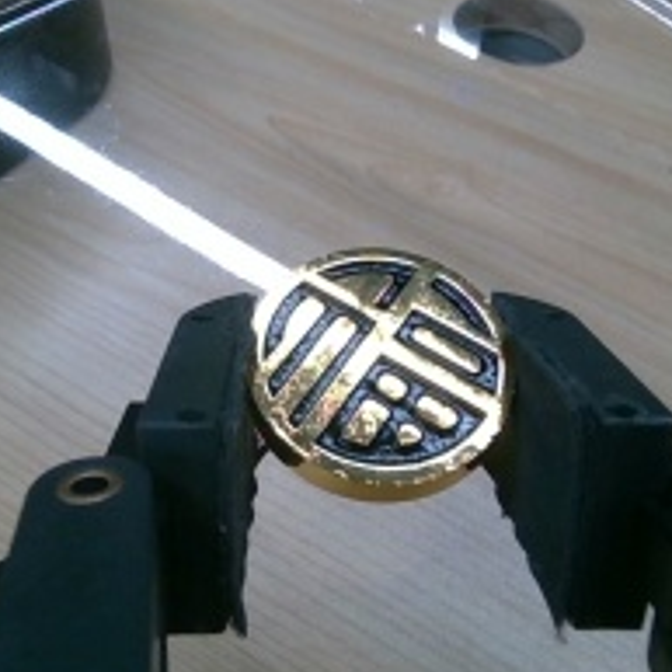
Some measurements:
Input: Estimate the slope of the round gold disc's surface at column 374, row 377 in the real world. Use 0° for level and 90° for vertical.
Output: 7°
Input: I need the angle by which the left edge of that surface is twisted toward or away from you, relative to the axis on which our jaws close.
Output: Away by 4°
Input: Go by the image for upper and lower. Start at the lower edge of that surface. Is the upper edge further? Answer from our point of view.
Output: Yes
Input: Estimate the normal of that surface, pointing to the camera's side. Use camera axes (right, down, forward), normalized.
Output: x=-0.03, y=-0.50, z=-0.87
